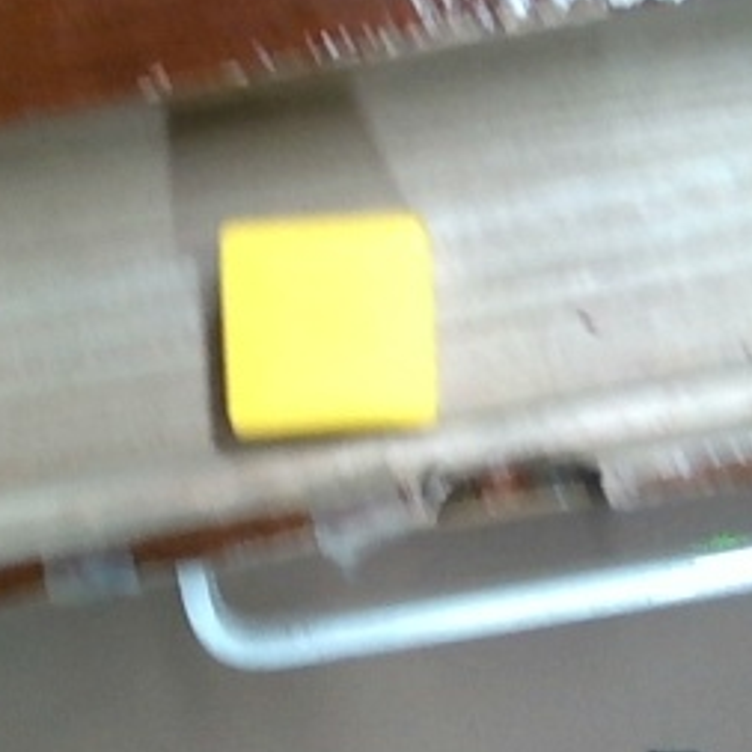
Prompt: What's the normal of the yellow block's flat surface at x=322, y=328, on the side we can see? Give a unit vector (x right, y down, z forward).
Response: x=0.00, y=0.02, z=-1.00

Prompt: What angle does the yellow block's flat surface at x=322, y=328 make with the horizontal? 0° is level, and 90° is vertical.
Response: 2°

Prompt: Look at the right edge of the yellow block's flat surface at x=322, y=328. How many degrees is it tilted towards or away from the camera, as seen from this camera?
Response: 2° towards

